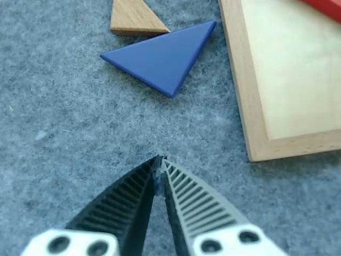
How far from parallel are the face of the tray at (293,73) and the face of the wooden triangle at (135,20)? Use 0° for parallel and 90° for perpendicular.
1°

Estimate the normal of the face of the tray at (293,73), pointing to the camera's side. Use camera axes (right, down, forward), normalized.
x=-0.10, y=-0.06, z=-0.99

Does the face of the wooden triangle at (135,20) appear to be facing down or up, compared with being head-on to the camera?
Up

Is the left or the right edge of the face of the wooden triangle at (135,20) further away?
The left edge

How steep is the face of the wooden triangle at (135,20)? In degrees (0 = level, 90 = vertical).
2°

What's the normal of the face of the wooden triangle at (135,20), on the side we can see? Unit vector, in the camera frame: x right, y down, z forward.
x=-0.08, y=-0.07, z=-0.99

